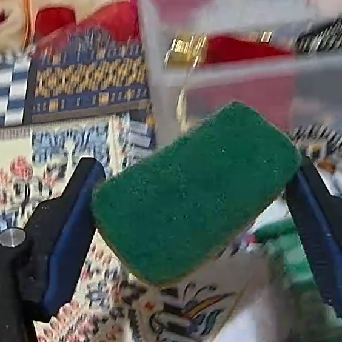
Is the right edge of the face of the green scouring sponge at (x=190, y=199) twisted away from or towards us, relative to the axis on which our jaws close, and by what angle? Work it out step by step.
Normal (right, down, forward): [-0.03, -0.37, -0.93]
Line between the fingertips: [1.00, 0.01, -0.06]
Result: 1 deg away from us
